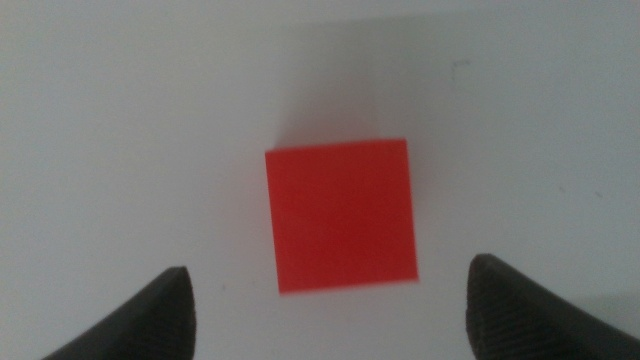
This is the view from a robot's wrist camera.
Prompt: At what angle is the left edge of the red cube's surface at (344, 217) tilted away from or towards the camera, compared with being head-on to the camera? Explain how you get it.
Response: Normal (right, down, forward): (0.03, 0.06, -1.00)
Result: 5° towards

